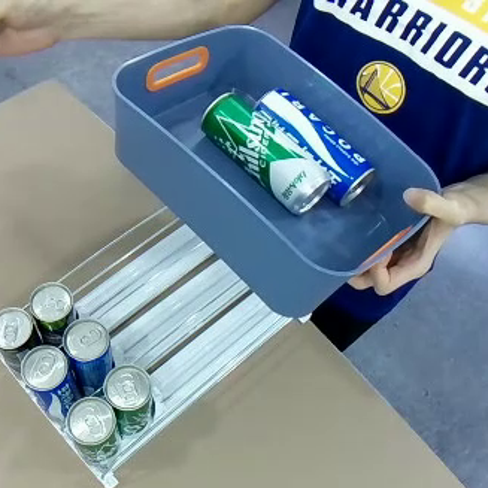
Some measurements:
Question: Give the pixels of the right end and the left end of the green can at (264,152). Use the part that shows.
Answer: (317,201) and (210,105)

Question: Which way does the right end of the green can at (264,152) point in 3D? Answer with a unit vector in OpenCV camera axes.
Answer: [0.69, 0.69, -0.22]

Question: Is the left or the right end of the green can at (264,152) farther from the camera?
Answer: left

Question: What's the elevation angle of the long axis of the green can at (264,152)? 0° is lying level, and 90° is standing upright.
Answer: 5 degrees

